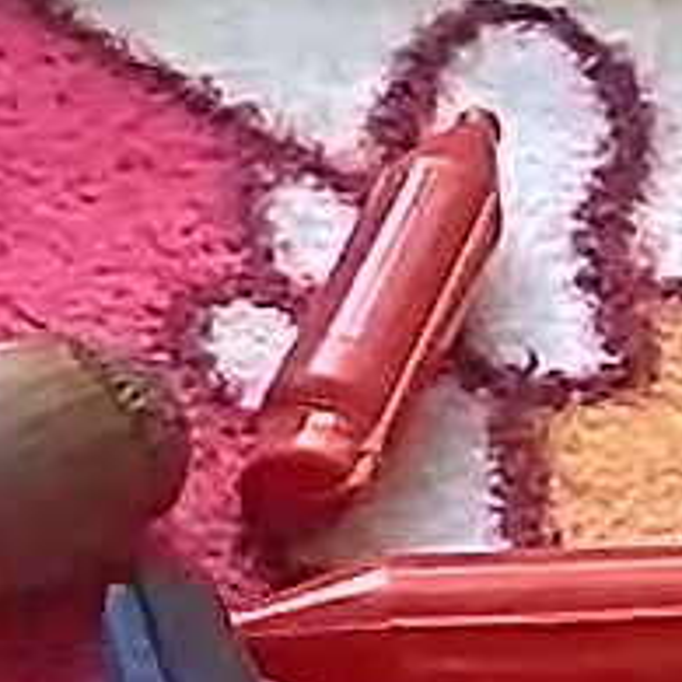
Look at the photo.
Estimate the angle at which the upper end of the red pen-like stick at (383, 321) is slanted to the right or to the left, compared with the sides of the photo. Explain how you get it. Ends: upper (488, 113); lower (276, 527)
Result: To the right by 27 degrees.
